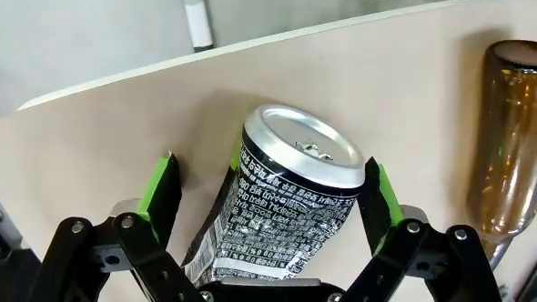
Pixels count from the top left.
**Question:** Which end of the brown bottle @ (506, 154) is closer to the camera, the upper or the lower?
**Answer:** The upper end

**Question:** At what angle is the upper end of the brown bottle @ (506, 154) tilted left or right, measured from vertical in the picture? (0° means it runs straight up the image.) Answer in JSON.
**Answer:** {"direction": "right", "degrees": 6}

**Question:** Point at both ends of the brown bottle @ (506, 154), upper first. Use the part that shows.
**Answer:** (508, 41) and (483, 266)

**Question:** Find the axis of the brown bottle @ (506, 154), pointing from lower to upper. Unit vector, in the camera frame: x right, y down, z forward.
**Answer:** x=-0.23, y=-0.86, z=-0.45

